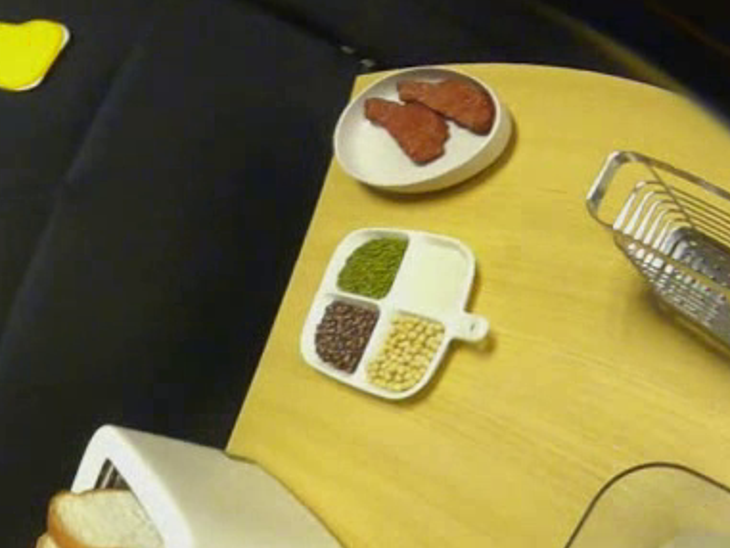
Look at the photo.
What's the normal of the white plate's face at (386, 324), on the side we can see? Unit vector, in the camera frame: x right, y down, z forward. (-0.69, -0.40, -0.61)
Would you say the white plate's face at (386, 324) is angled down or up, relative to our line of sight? Up
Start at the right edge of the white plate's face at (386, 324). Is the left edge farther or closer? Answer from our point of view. Farther
